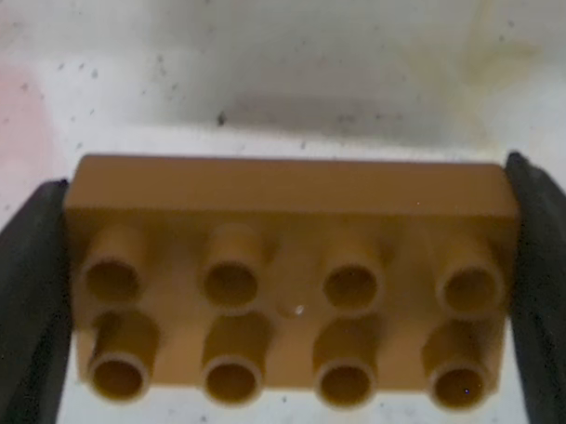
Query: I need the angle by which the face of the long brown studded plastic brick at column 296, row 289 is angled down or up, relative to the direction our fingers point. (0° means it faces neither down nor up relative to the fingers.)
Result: up by 14°
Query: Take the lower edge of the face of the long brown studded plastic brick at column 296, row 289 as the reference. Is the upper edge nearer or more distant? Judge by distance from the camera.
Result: nearer
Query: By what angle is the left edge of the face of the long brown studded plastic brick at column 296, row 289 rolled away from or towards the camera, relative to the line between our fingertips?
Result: towards by 1°
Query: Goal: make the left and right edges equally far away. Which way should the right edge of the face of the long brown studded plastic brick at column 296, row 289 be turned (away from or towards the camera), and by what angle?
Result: turn it towards the camera by 3°
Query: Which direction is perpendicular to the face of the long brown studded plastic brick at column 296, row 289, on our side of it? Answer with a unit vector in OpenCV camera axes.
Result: x=0.01, y=0.66, z=-0.75
